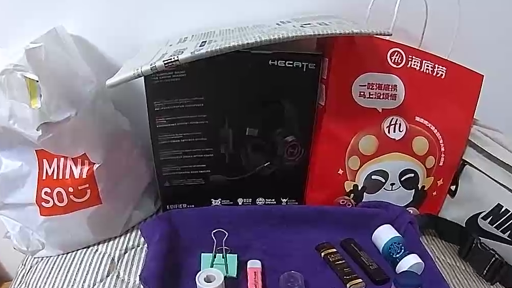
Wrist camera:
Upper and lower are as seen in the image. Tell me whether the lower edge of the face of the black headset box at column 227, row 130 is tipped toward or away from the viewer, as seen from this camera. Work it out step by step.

Normal (right, down, forward): (0.09, 0.35, -0.93)
Result: Away from the viewer

